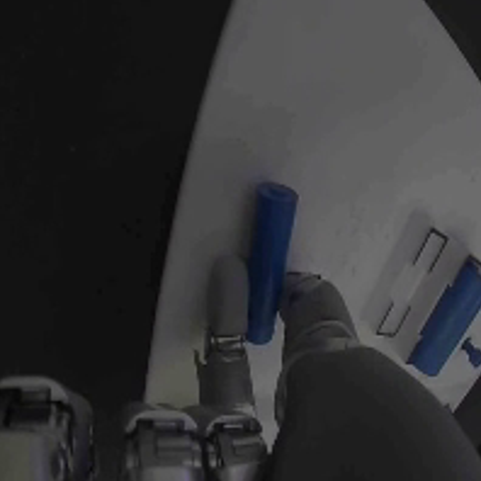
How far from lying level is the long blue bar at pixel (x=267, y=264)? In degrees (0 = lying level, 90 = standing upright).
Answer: 1 degree
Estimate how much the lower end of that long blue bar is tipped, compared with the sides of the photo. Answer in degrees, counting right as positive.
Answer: -7
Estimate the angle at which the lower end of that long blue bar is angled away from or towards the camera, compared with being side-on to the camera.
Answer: 28 degrees away
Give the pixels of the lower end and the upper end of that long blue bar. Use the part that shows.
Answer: (x=258, y=344) and (x=277, y=183)
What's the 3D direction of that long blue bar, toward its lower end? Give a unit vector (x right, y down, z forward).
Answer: x=-0.09, y=0.91, z=0.41
